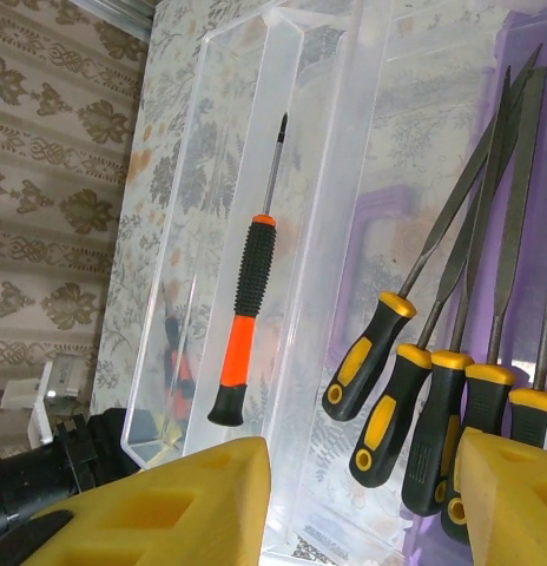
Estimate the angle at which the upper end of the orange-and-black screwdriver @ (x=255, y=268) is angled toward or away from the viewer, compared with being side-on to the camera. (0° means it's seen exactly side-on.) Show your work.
Ends: upper (x=285, y=113); lower (x=225, y=425)
Axis, lower to upper (right, down, forward): x=0.18, y=-0.98, z=0.08
Result: 7 degrees away from the viewer.
